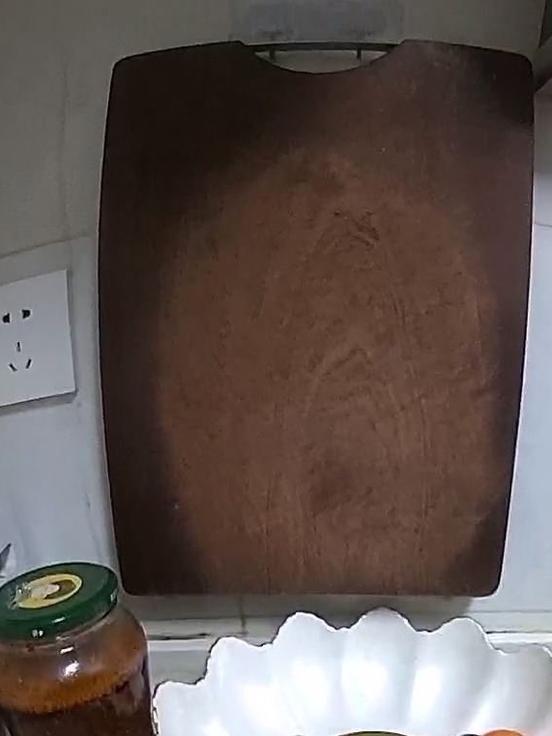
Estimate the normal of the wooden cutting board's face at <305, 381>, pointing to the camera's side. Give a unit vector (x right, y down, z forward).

[-0.10, 0.05, -0.99]

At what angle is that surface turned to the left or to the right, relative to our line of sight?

3 degrees left

